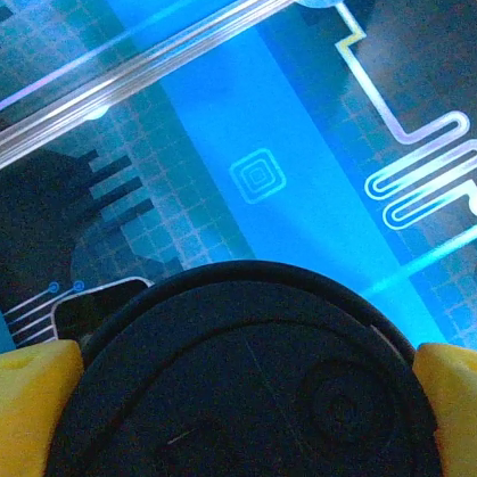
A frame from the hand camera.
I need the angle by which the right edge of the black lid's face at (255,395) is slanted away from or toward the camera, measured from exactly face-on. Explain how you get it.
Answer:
Normal (right, down, forward): [0.00, -0.42, -0.91]
Result: away by 2°
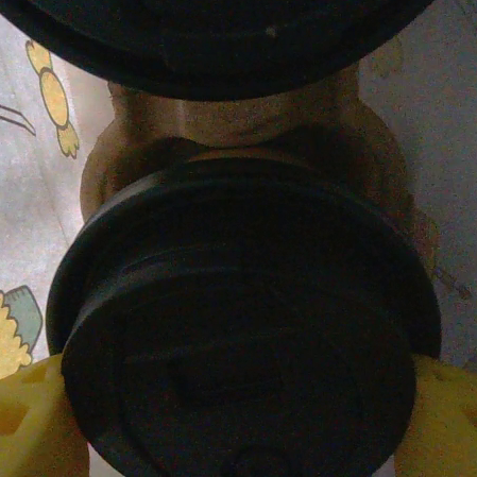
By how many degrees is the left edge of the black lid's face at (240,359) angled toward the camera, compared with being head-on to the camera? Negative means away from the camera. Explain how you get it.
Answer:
Normal (right, down, forward): [-0.02, 0.42, -0.91]
Result: -1
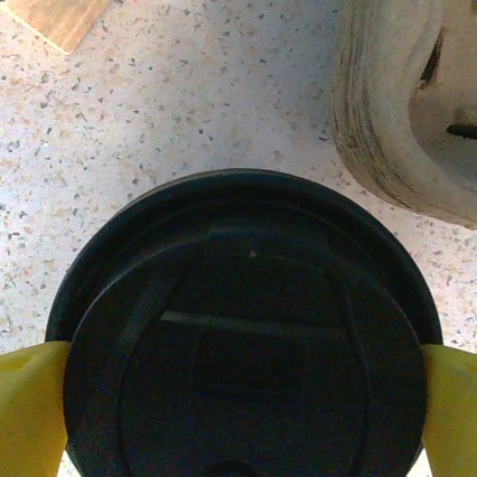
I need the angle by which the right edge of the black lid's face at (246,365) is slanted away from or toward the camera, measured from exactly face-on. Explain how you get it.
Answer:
Normal (right, down, forward): [-0.01, 0.22, -0.97]
Result: away by 1°
